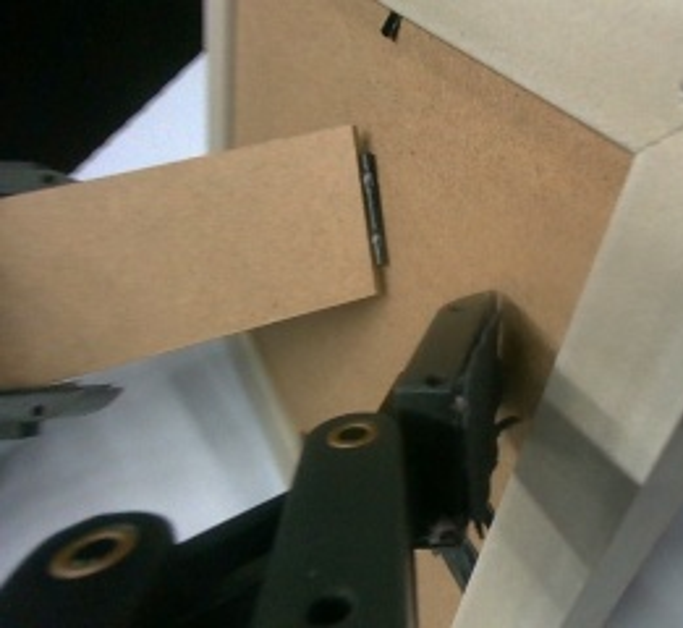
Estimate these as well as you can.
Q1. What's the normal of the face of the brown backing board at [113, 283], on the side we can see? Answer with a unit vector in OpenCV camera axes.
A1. (-0.46, 0.15, -0.87)

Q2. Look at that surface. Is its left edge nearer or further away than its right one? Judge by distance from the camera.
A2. further away

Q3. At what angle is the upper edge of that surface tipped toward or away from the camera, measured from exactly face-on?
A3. toward the camera by 9°

